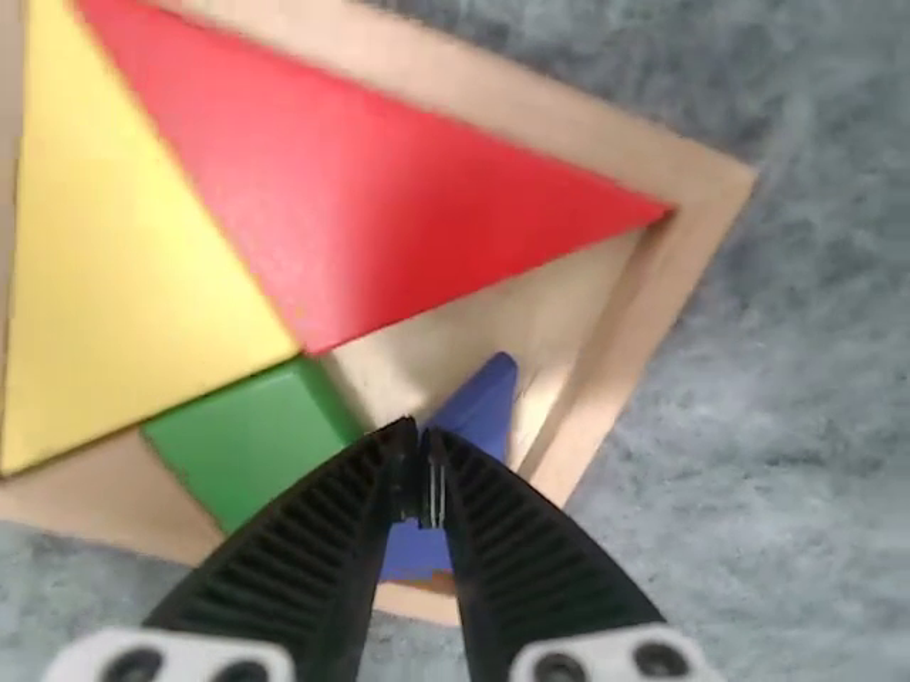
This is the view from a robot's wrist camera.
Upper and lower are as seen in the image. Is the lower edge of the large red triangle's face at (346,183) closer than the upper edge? no
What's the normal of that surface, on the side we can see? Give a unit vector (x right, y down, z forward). x=-0.01, y=0.45, z=-0.89
